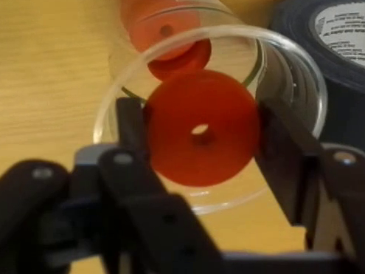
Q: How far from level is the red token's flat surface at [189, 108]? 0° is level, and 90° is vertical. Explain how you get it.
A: Normal (right, down, forward): [0.14, 0.39, -0.91]
Up: [0.23, 0.64, -0.73]
Result: 19°
